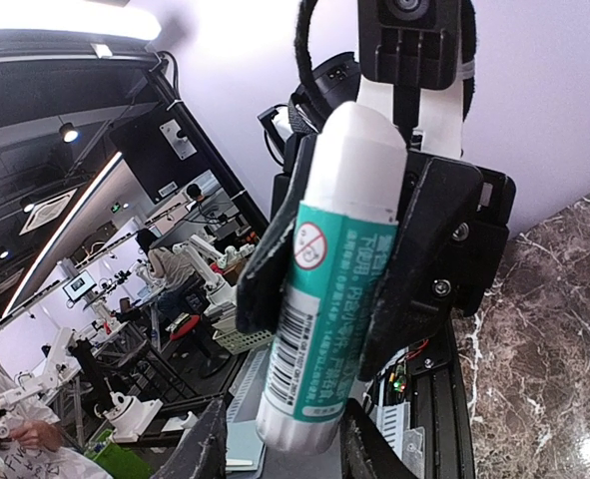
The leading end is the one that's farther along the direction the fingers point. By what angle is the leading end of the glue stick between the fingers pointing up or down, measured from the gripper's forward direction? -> Up by 73°
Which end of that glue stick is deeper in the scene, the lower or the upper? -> Lower
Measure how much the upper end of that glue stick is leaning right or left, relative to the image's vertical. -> Right by 12°
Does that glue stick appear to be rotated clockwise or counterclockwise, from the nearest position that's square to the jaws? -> Clockwise
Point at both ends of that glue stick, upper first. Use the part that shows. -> (365, 105) and (290, 453)
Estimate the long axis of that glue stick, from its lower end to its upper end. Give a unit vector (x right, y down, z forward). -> [0.18, -0.97, -0.14]
